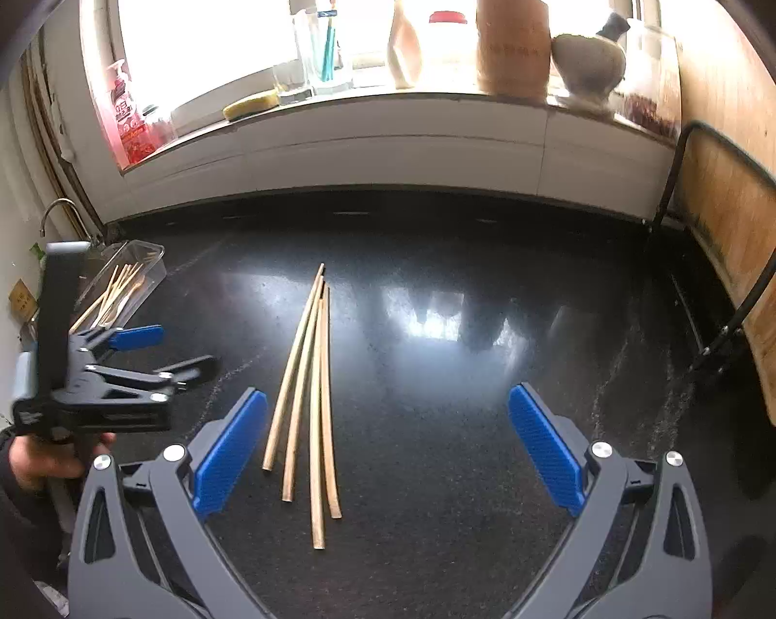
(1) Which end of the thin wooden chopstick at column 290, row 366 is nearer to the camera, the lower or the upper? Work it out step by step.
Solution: Ends: lower column 266, row 470; upper column 322, row 263
Axis, upper to lower (right, down, forward): [-0.06, 0.75, -0.66]
Result: lower
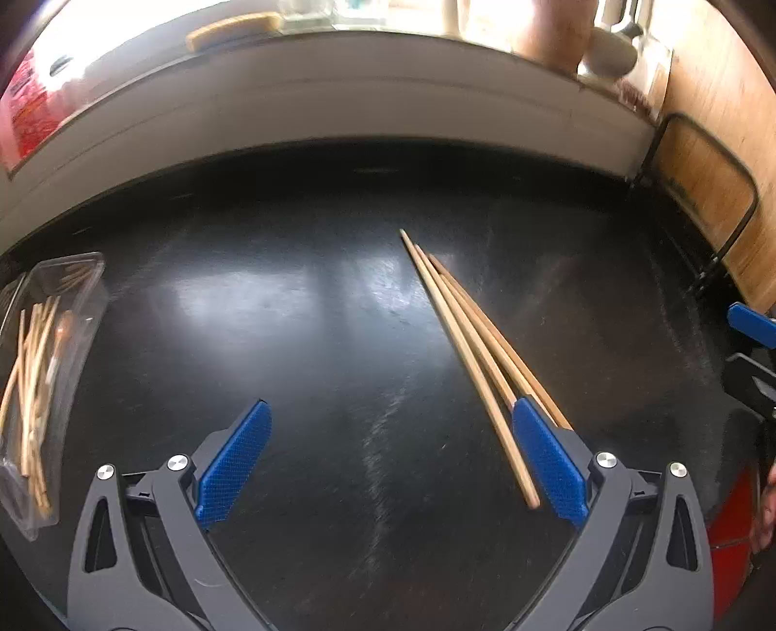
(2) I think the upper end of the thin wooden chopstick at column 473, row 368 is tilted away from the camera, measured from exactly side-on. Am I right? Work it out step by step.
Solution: Ends: upper column 400, row 230; lower column 535, row 508
Axis, lower to upper (right, down, forward): [-0.32, -0.80, 0.51]
Result: yes
